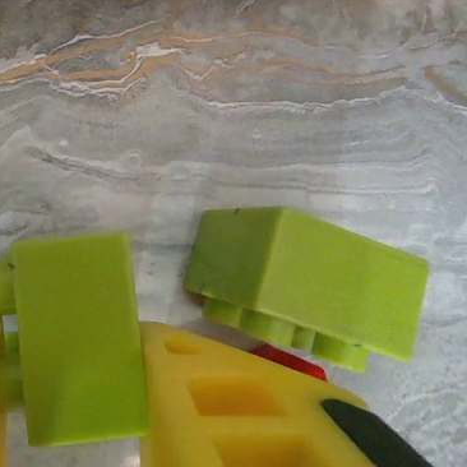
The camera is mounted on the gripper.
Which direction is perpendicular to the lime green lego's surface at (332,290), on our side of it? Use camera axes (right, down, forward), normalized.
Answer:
x=0.47, y=0.02, z=-0.88
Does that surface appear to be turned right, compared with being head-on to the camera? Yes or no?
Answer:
yes
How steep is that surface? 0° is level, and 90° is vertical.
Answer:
1 degree
